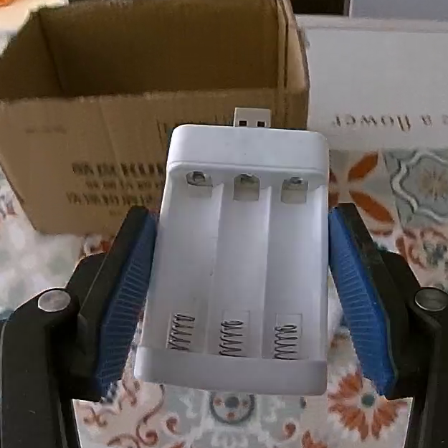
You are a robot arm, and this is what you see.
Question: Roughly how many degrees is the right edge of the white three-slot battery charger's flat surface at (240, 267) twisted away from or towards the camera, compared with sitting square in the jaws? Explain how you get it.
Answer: Normal (right, down, forward): x=-0.01, y=-0.38, z=-0.92
Line between the fingertips: x=1.00, y=0.01, z=-0.04
Result: away by 1°

